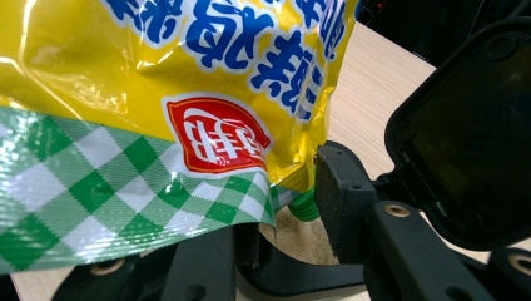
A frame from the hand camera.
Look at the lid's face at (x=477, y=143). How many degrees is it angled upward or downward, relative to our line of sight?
8 degrees up

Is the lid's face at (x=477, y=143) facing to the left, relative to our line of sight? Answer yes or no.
yes

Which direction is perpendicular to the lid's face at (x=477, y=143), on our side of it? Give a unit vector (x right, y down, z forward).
(-0.88, -0.11, -0.46)

